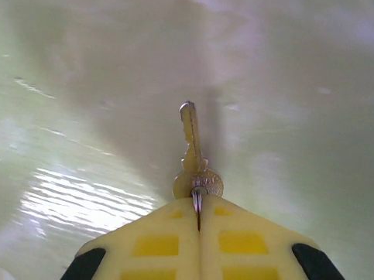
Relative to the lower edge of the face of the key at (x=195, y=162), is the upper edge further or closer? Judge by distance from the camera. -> closer
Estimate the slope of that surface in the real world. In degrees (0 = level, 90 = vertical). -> 3 degrees
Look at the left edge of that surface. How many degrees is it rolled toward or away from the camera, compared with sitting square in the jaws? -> away by 10 degrees
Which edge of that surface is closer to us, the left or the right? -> right
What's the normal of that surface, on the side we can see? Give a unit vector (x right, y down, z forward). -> [-0.20, 0.07, -0.98]
